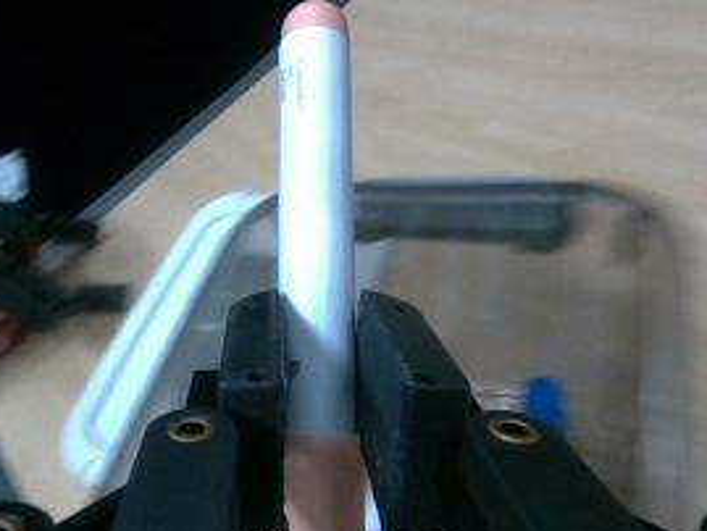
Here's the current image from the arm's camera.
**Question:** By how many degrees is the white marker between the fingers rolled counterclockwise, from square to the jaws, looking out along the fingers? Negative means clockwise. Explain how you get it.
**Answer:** Ends: upper (x=313, y=3); lower (x=324, y=435)
Axis, lower to upper (right, down, forward): x=-0.04, y=-0.95, z=0.31
Fingers: x=-0.16, y=-0.23, z=0.96
Result: 0

